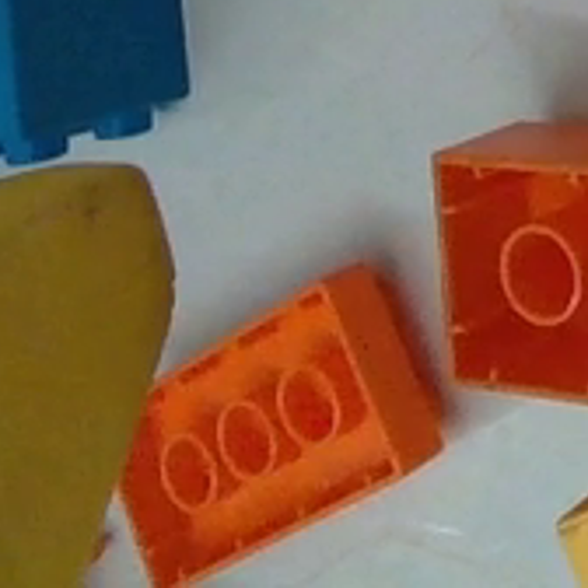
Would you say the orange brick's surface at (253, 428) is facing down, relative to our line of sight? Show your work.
Normal (right, down, forward): x=-0.67, y=0.32, z=-0.67
Result: Yep.
